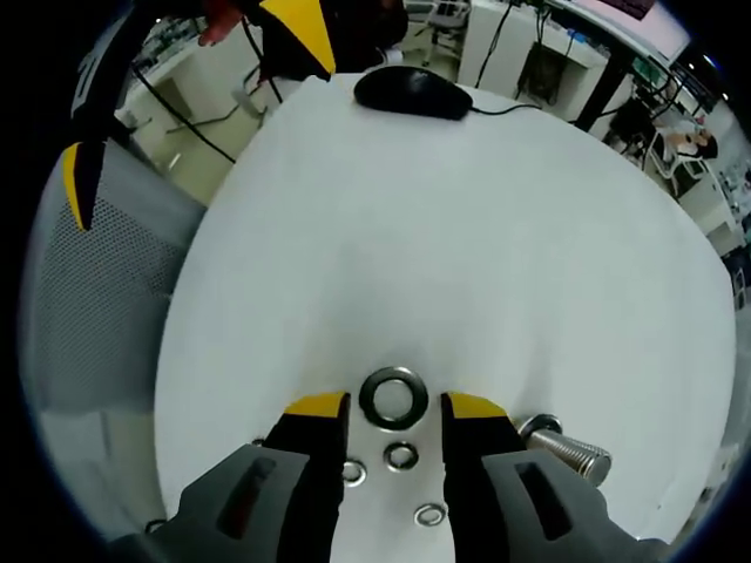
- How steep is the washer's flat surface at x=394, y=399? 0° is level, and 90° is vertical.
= 0 degrees
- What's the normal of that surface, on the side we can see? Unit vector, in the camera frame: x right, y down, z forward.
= [-0.05, -0.31, -0.95]
